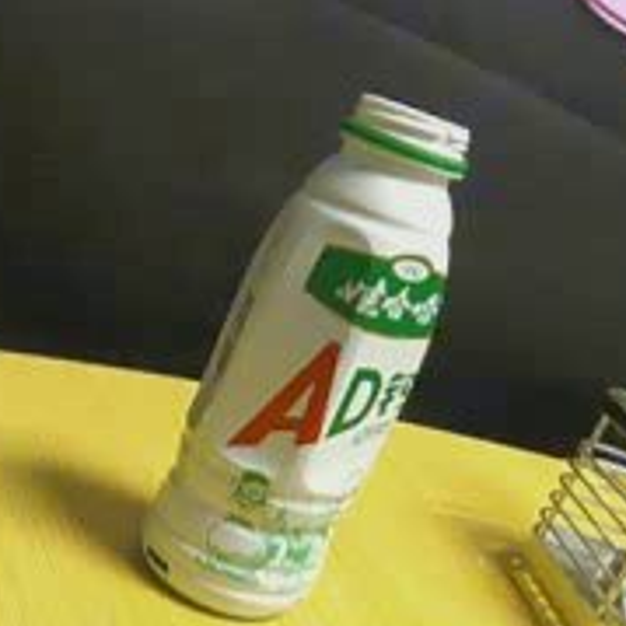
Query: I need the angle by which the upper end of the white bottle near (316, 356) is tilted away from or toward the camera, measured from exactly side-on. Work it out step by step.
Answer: Ends: upper (412, 108); lower (209, 606)
Axis, lower to upper (right, down, forward): [0.34, -0.93, -0.14]
Result: 11° toward.
